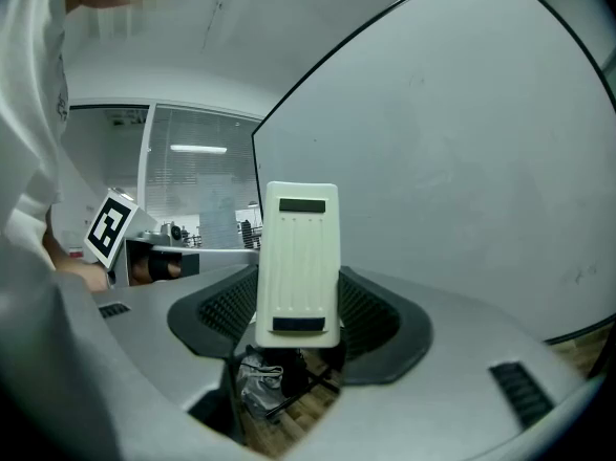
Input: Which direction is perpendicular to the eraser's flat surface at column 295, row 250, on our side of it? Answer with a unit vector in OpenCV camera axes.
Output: (0.15, -0.03, -0.99)
